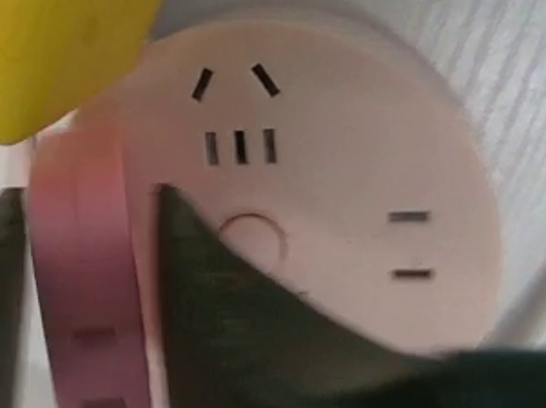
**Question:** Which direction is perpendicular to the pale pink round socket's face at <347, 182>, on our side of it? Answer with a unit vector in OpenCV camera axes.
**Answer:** (0.02, 0.32, -0.95)

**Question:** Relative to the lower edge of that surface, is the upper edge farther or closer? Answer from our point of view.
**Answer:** Closer.

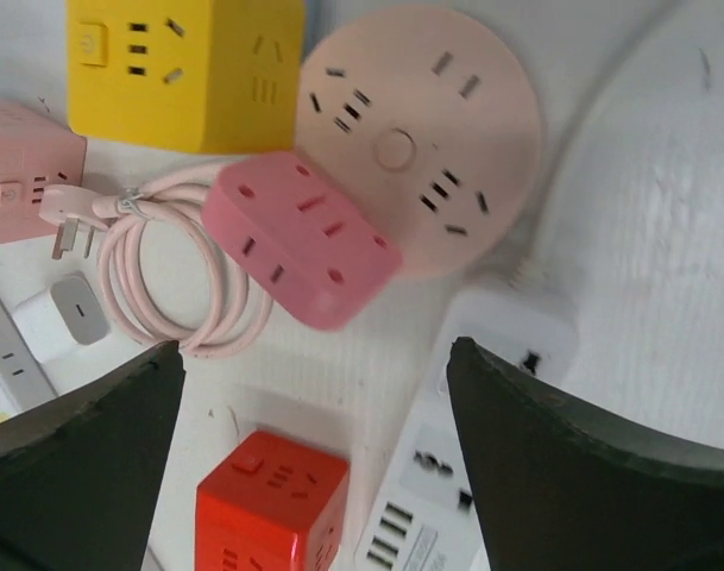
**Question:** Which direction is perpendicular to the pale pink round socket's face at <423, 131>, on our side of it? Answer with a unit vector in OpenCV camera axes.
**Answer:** (-0.31, 0.24, -0.92)

